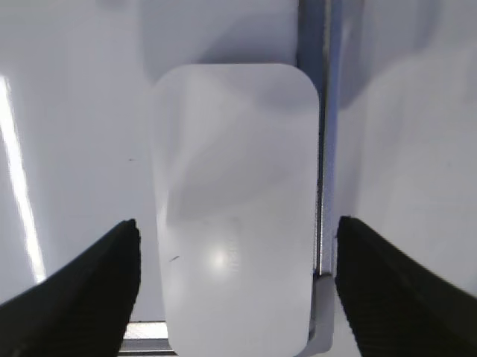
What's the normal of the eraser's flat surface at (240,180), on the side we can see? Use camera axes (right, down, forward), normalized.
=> x=0.05, y=0.22, z=-0.97
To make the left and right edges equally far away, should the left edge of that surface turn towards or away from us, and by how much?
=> turn it away from us by 3°
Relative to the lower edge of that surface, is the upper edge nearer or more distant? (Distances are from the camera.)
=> nearer
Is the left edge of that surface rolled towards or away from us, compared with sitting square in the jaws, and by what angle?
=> towards us by 2°
